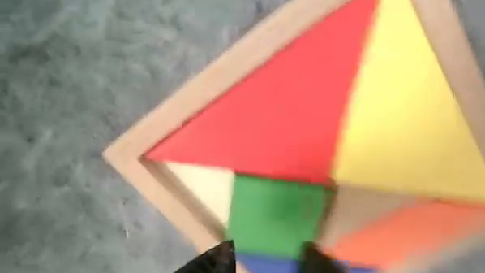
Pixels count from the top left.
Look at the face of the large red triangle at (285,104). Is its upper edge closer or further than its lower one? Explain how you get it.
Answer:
Normal (right, down, forward): (-0.10, 0.34, -0.93)
Result: closer
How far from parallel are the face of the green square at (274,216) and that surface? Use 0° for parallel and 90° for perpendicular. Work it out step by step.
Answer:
Normal (right, down, forward): (-0.08, 0.33, -0.94)
Other normal: (-0.10, 0.34, -0.93)
Result: 1 deg
